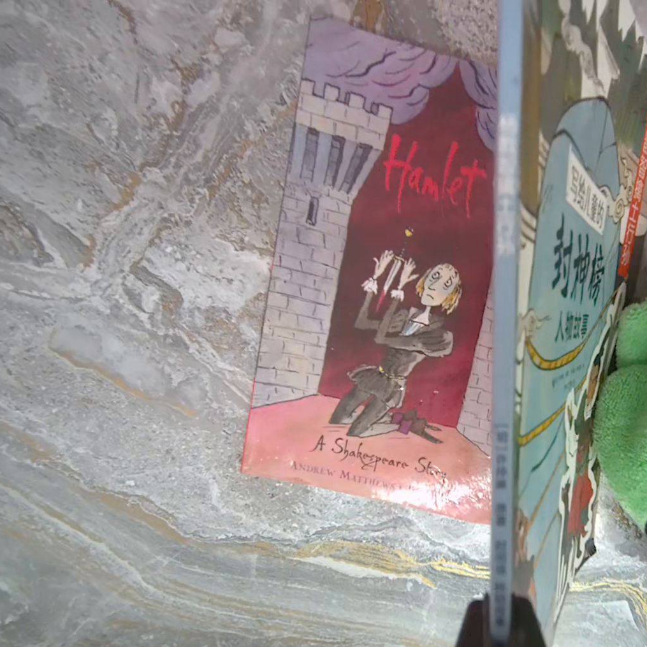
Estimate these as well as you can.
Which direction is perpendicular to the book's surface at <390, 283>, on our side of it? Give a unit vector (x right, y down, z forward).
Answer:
x=-0.27, y=0.09, z=-0.96
